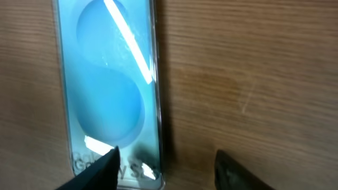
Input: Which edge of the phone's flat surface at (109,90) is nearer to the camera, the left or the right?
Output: Right
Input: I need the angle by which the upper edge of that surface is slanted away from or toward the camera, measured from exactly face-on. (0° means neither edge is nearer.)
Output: 3 degrees toward
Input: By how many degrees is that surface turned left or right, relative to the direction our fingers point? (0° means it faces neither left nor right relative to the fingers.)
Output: 17 degrees left
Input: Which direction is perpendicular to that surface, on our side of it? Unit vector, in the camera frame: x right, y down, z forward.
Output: (-0.28, 0.07, -0.96)
